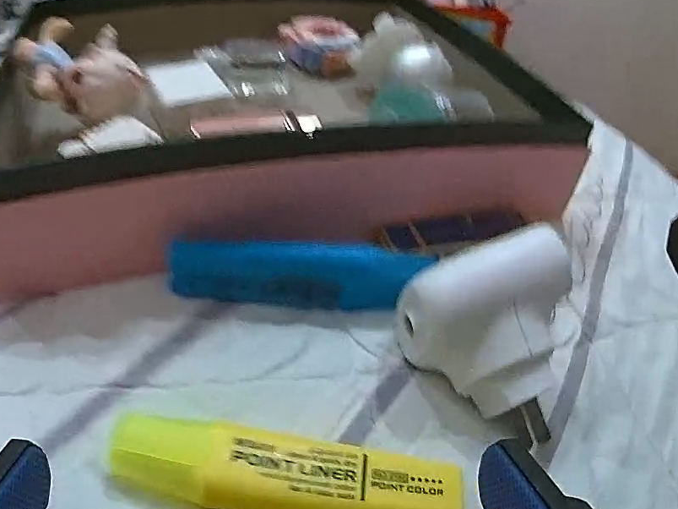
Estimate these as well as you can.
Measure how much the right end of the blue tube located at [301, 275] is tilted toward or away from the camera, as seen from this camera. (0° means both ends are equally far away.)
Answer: 7 degrees away
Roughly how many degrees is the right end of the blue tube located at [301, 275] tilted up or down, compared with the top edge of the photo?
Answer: 3 degrees down
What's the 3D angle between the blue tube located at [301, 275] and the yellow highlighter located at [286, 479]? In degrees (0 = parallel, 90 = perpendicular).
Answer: 9 degrees
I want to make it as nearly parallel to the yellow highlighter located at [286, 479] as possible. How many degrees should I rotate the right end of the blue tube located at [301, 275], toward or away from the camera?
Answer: Turn it 5 degrees toward the camera
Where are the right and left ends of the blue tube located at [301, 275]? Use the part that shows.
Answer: [435, 283] and [168, 269]
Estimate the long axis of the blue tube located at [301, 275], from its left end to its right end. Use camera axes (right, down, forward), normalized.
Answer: [0.98, 0.06, 0.18]
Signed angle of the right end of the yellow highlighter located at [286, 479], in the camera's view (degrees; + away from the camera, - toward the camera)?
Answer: 4
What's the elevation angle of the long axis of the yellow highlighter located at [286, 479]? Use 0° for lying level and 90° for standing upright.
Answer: 2 degrees
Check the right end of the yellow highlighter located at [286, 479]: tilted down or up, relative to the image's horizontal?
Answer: Down
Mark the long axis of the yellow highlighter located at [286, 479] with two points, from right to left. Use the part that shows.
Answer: [464, 501] and [111, 441]
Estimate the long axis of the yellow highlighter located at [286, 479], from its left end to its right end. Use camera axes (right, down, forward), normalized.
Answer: [0.98, 0.18, 0.09]
